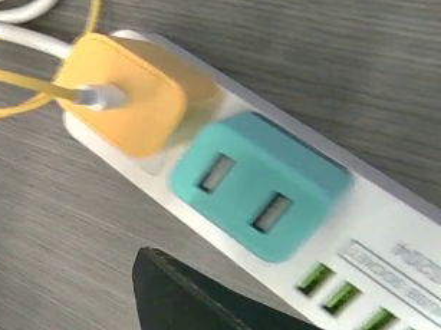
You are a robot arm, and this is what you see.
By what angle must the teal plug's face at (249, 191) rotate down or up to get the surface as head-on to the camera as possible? Turn it up by 8 degrees
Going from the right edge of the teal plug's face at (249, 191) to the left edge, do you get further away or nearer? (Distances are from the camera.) Further away
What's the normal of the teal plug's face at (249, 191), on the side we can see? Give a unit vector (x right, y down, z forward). x=-0.27, y=0.10, z=-0.96
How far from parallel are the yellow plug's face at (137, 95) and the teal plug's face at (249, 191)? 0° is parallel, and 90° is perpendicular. 1 degree
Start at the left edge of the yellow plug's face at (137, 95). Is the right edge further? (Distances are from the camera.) No
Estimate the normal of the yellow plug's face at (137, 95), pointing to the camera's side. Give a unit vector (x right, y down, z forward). x=-0.25, y=0.10, z=-0.96
